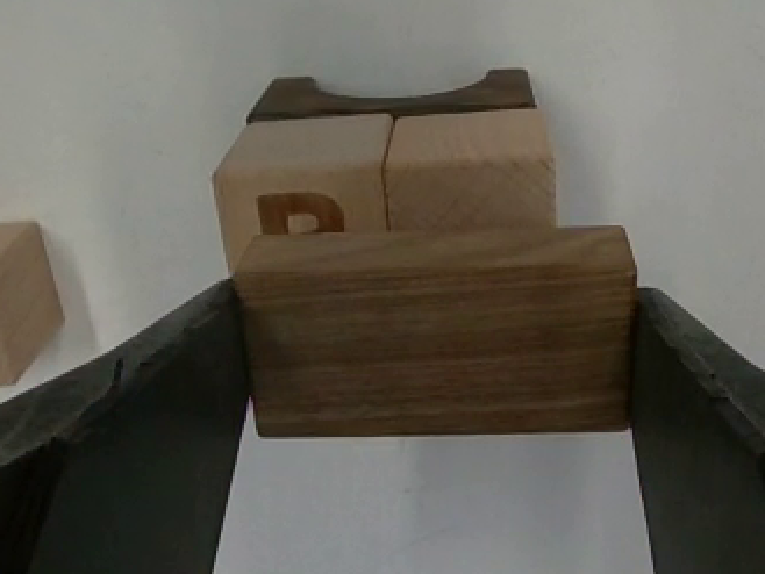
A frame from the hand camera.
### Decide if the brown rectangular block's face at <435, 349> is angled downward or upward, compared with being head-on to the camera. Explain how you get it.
Normal (right, down, forward): [-0.13, 0.38, -0.92]
Result: Down.

